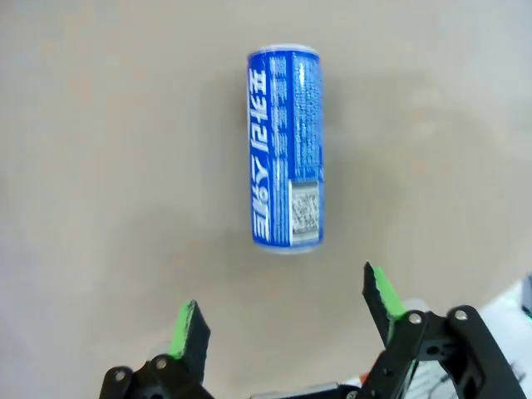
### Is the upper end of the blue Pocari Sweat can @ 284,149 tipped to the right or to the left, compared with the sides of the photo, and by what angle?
2 degrees left.

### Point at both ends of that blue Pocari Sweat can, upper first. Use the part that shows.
280,45 and 288,253

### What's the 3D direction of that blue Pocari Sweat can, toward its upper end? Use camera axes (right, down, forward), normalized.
(-0.04, -0.99, -0.16)

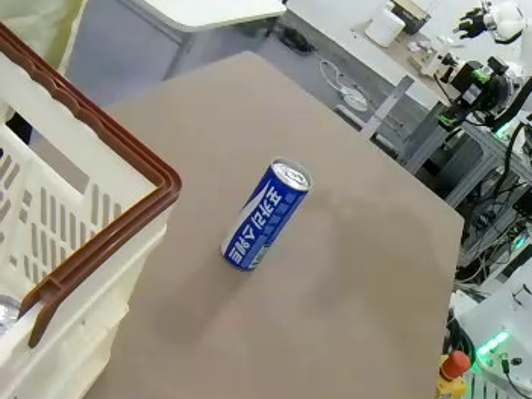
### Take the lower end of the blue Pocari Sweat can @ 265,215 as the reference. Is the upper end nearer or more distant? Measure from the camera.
Nearer.

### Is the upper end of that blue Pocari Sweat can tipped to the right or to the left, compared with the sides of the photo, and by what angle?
32 degrees right.

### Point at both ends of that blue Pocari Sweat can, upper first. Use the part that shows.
297,165 and 234,266

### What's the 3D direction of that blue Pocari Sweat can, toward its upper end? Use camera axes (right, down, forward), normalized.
(0.47, -0.74, -0.47)

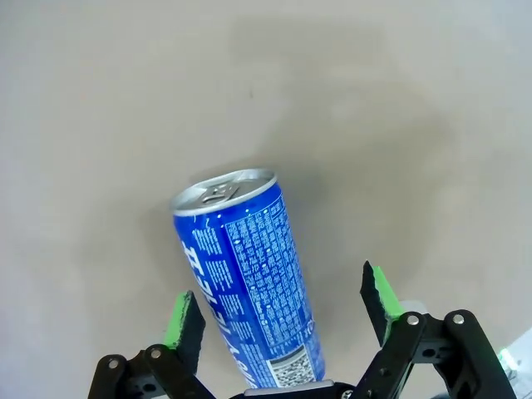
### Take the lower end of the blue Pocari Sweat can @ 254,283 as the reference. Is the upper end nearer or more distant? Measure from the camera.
Nearer.

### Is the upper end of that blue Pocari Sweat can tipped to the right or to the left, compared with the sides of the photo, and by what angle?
18 degrees left.

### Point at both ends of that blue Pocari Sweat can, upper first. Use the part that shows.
221,175 and 291,390

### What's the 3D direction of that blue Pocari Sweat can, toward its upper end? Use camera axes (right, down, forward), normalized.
(-0.25, -0.93, -0.28)

